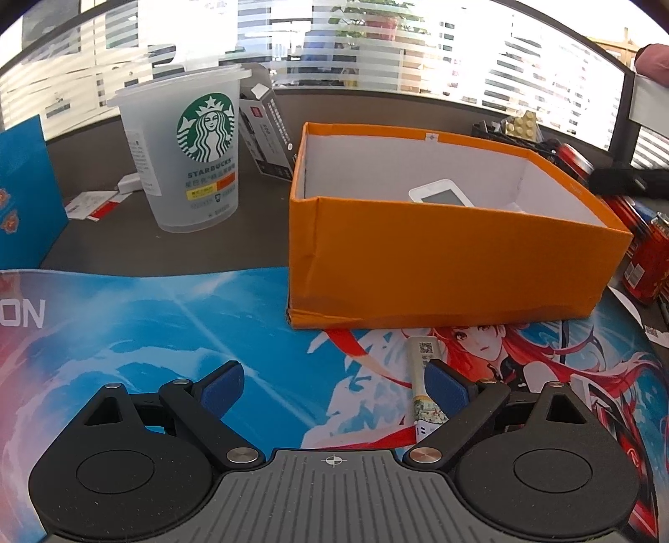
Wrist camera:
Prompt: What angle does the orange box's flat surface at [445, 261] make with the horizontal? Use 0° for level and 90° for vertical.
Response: 88°.

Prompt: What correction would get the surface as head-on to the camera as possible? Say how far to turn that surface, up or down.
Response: Turn it up by 37°.

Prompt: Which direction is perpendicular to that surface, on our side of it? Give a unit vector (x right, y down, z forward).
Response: x=0.00, y=0.61, z=-0.79

